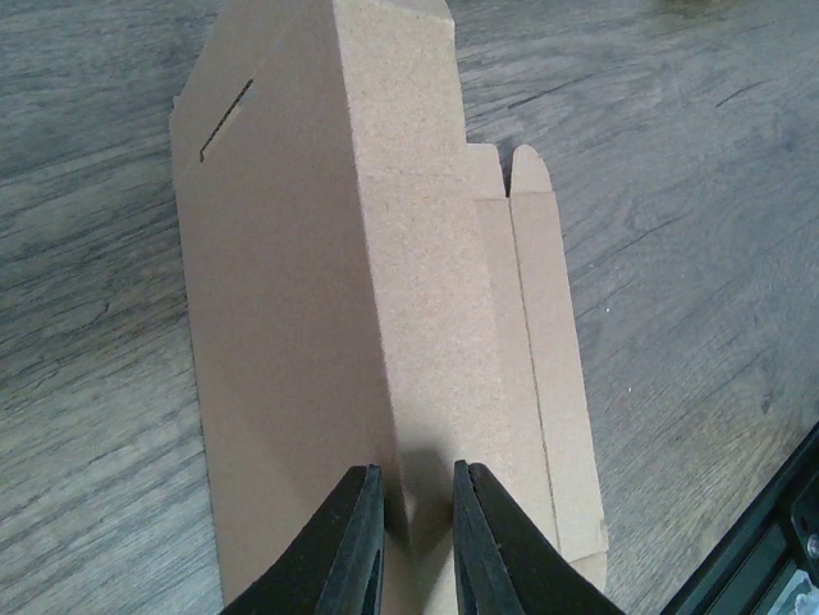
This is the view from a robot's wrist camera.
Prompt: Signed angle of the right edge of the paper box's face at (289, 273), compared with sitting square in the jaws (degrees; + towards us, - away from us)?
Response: 51

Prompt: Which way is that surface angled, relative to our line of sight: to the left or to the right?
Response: To the left

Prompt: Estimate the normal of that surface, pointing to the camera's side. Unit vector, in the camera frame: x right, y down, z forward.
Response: (-0.79, 0.08, -0.61)

